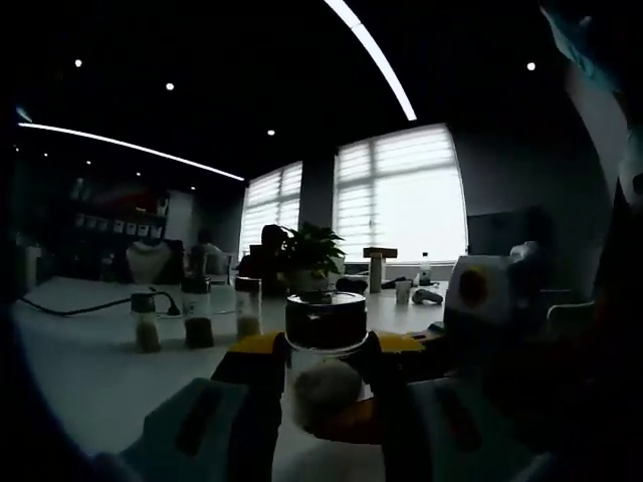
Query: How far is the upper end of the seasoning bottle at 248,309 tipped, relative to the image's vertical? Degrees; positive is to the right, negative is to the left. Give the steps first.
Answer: Ends: upper 249,277; lower 249,340
Result: 0
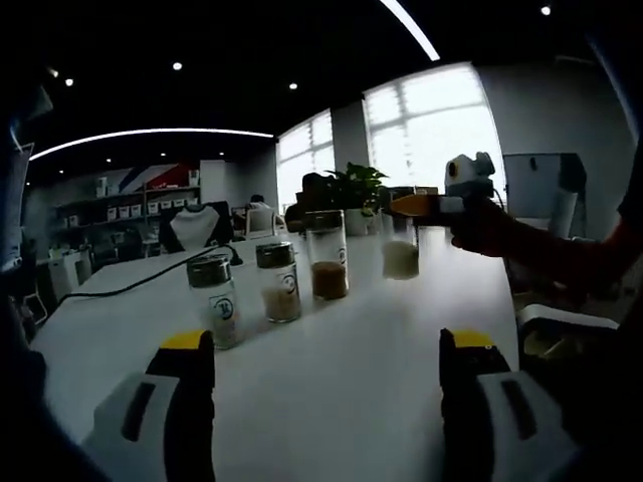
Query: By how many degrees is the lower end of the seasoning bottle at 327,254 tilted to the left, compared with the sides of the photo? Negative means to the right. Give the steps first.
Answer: Ends: lower 332,299; upper 323,210
Result: -5
